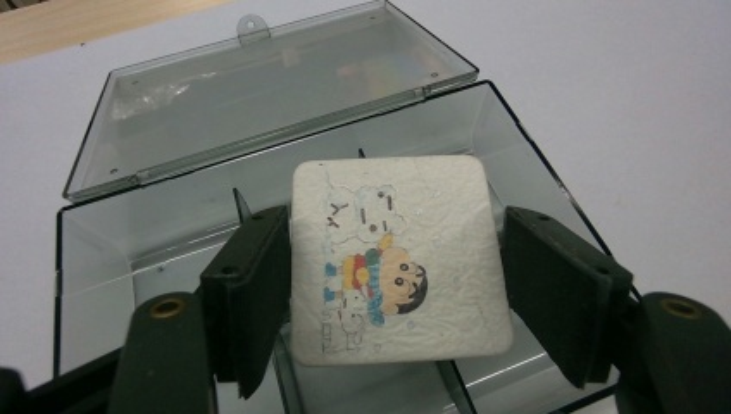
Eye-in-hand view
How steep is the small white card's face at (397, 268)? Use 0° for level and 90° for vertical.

11°

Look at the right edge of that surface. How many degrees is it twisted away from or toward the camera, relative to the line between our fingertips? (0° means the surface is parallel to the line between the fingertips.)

toward by 1°

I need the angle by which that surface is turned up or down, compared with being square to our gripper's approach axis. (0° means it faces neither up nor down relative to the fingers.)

up by 35°

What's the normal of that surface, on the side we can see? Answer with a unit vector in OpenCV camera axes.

x=-0.02, y=-0.29, z=-0.96

